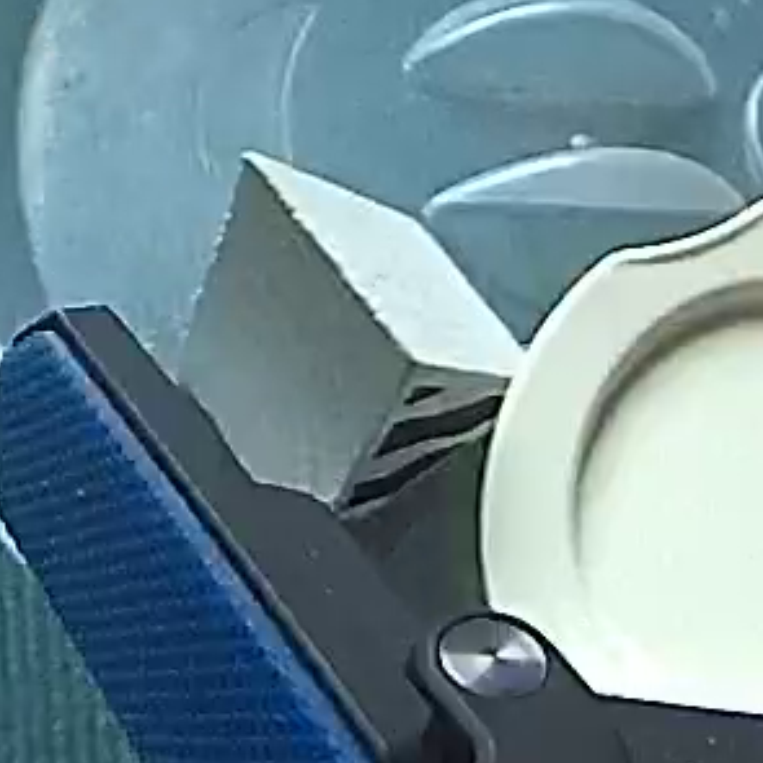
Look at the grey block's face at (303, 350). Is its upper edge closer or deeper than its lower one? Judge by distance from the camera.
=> Closer
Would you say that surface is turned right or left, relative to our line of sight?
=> Left
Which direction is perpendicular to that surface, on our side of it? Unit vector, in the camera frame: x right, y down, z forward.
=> (-0.73, 0.39, -0.55)
